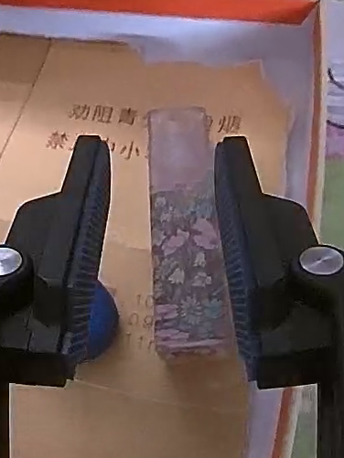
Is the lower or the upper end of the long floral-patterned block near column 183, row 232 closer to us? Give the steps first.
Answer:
Ends: upper column 177, row 107; lower column 190, row 356
Axis, lower to upper (right, down, forward): (-0.04, -0.91, 0.42)
Result: lower
